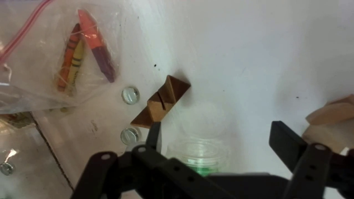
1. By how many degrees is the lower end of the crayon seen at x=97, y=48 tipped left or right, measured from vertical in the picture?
right by 24 degrees
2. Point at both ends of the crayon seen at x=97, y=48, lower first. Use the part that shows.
x=113, y=82 and x=80, y=9
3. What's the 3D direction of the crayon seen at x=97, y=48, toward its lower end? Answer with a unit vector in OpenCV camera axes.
x=0.36, y=0.92, z=0.16
